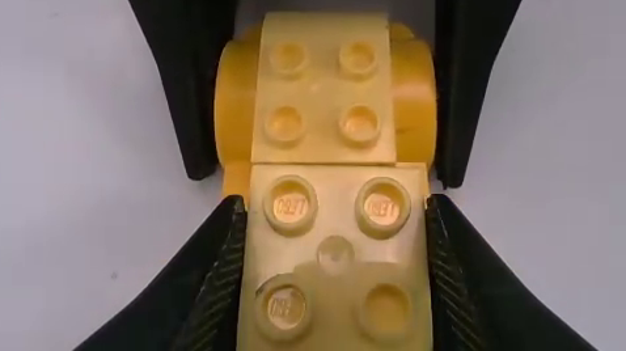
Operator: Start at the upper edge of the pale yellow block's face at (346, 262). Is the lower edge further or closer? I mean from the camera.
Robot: Closer.
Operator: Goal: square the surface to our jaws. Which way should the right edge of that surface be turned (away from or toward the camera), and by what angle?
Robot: 0 degrees.
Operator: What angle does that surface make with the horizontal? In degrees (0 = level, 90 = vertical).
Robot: 2 degrees.
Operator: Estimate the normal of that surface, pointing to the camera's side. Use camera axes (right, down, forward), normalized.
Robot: x=-0.03, y=-0.31, z=-0.95
